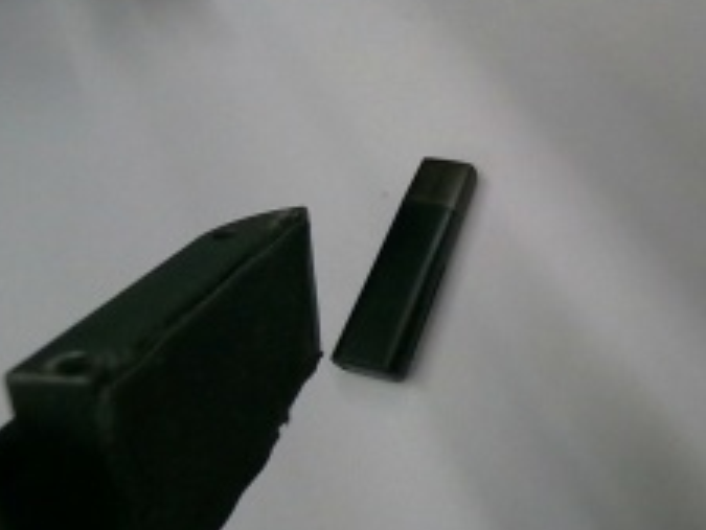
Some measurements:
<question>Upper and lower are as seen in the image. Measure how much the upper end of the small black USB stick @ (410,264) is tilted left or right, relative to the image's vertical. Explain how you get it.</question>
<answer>Ends: upper (455,160); lower (362,375)
Result: Right by 23°</answer>
